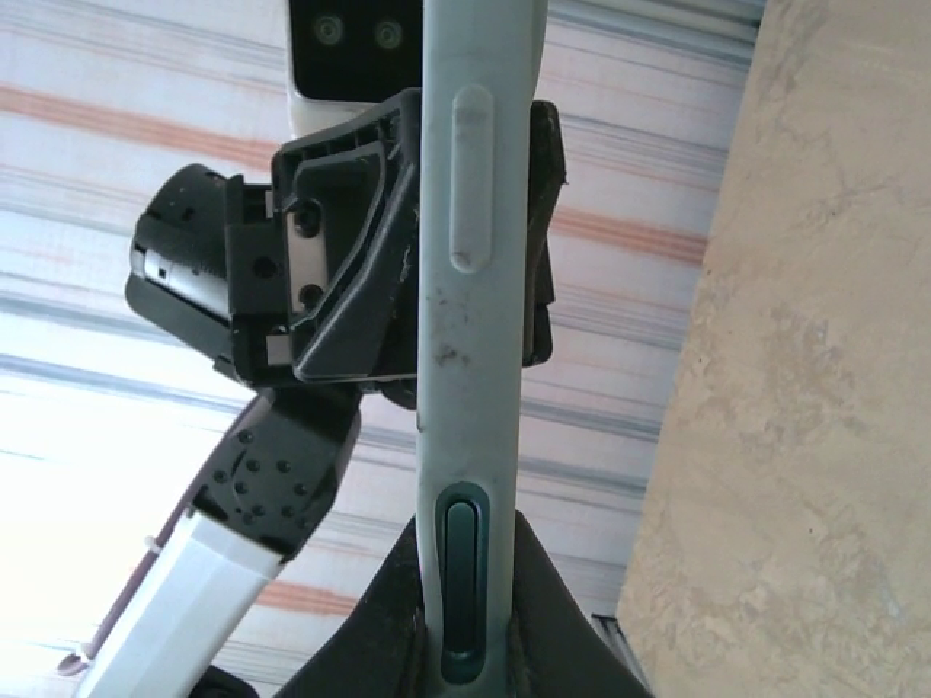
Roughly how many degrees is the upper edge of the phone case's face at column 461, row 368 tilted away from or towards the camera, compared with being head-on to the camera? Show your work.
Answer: Normal (right, down, forward): x=-0.03, y=0.10, z=-0.99
Result: 8° towards
